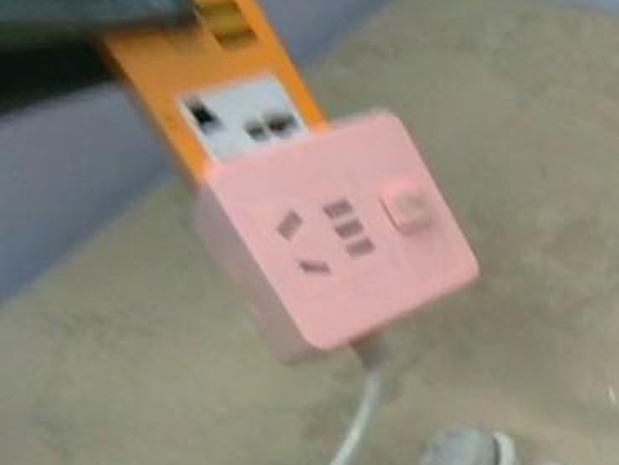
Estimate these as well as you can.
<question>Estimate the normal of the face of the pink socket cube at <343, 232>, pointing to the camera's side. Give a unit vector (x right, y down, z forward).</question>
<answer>x=0.14, y=-0.22, z=-0.97</answer>
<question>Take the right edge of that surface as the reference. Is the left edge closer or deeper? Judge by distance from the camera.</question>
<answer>Closer</answer>
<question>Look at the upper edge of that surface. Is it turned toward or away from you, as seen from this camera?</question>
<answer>Away from me</answer>
